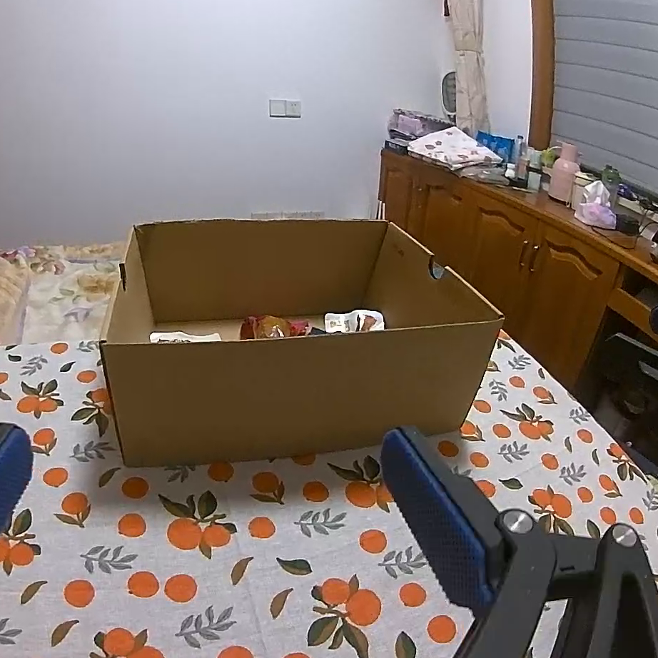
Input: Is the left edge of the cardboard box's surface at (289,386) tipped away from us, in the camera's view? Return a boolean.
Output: false
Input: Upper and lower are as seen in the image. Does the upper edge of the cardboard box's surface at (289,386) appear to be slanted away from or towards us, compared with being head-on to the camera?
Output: towards
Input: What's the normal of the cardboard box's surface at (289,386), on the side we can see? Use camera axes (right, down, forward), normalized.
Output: [0.30, 0.56, -0.77]
